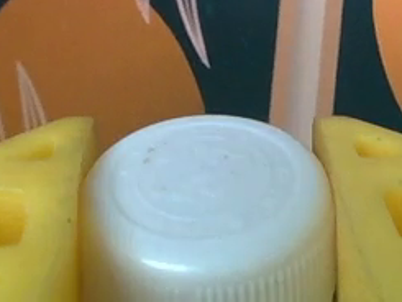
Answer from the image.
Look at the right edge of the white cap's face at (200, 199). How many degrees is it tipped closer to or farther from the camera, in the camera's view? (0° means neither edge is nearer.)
closer to the camera by 6 degrees
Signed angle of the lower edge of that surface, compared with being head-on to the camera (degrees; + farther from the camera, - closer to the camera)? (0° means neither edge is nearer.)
-43
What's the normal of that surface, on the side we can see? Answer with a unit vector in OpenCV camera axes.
[-0.08, -0.73, -0.68]
